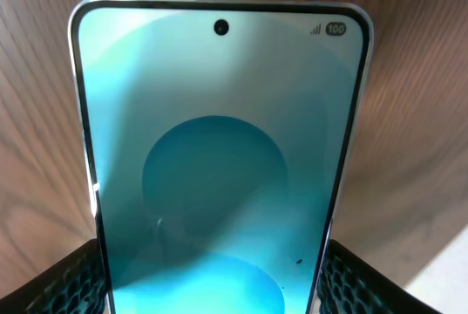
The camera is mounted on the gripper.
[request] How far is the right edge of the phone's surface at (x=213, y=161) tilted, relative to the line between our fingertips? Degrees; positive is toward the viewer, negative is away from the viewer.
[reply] 0
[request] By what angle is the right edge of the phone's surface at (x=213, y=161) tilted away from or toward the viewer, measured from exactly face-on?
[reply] away by 1°
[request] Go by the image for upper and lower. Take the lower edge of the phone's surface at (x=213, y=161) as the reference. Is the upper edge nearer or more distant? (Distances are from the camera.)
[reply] nearer
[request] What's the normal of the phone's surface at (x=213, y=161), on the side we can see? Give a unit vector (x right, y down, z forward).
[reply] (0.08, 0.38, -0.92)
